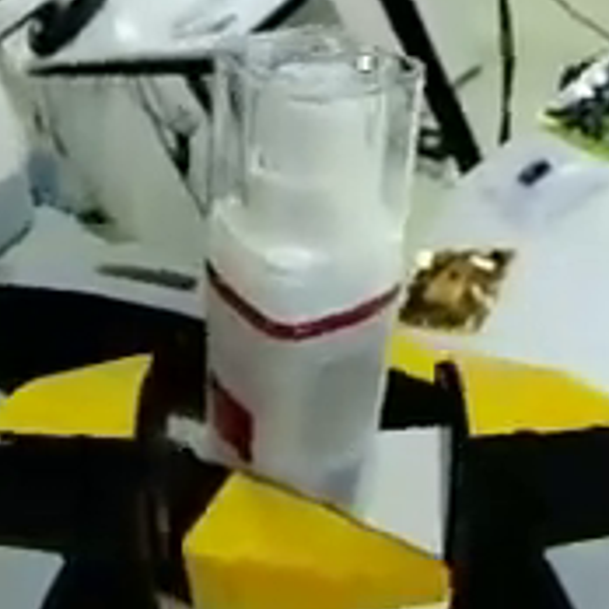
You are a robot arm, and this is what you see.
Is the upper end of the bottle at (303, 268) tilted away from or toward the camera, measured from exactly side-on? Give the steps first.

Ends: upper (321, 32); lower (283, 501)
Axis, lower to upper (right, down, forward): [0.07, -0.83, -0.55]
Result: toward

